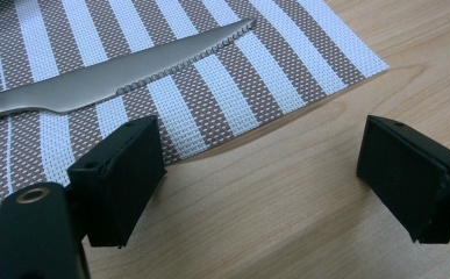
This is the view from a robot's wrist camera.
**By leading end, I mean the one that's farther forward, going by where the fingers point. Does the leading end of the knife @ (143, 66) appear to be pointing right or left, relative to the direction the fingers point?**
Right.

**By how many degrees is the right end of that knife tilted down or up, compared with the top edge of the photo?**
Up by 20 degrees.

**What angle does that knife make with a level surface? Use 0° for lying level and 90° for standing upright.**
0 degrees.

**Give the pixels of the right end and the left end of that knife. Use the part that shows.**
(256, 25) and (1, 117)

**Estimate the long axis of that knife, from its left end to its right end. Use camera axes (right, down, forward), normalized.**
(0.91, -0.41, 0.11)

